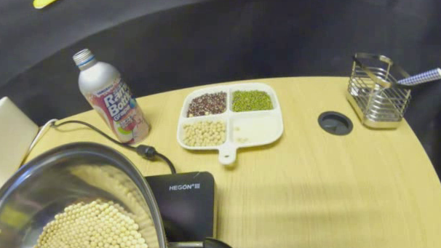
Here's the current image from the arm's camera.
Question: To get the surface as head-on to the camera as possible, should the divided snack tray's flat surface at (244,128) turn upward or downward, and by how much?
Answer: Turn it downward by 45 degrees

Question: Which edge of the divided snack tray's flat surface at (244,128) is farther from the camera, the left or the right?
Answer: The left edge

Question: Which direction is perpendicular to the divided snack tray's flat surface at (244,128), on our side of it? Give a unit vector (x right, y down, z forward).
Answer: (-0.24, -0.71, -0.66)

